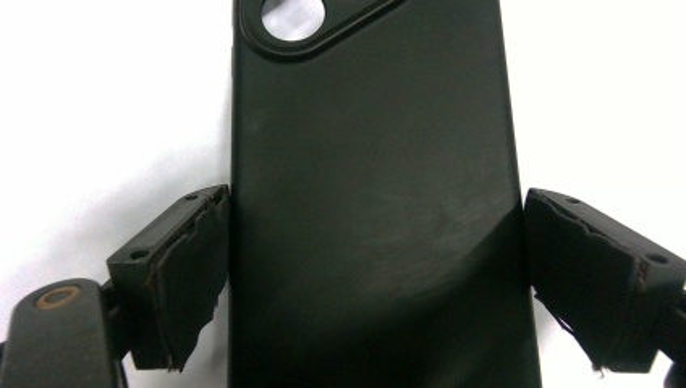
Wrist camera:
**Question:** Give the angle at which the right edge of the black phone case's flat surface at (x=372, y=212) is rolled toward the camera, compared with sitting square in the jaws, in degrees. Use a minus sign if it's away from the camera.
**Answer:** 4

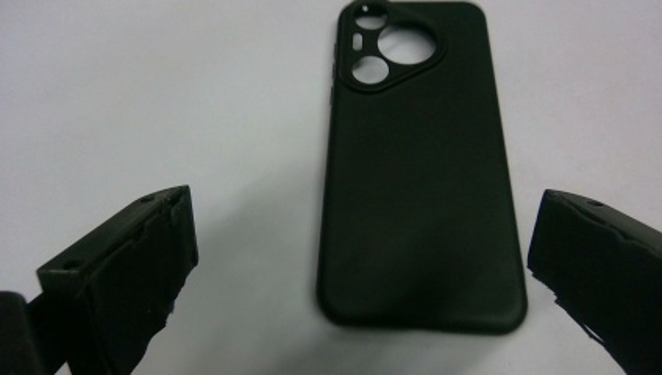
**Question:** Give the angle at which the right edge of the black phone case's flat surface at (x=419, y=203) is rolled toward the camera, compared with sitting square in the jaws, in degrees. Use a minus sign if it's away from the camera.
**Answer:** 4

